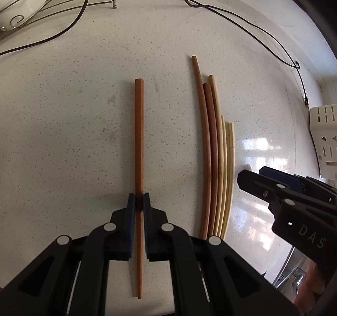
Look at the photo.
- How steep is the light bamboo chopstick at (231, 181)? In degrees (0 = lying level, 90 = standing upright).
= 0 deg
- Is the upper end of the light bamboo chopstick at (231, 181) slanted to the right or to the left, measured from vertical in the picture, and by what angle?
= 4 deg right
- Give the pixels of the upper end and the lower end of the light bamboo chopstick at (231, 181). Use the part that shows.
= (230, 122) and (222, 239)
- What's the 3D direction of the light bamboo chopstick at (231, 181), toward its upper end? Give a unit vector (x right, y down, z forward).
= [-0.01, -1.00, -0.03]
